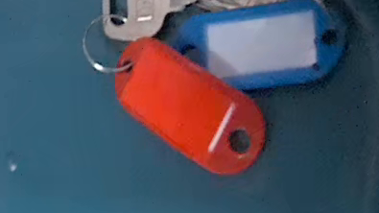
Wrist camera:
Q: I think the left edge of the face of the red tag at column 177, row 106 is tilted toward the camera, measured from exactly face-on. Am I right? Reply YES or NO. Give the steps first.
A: Normal (right, down, forward): (-0.28, -0.05, -0.96)
Result: NO
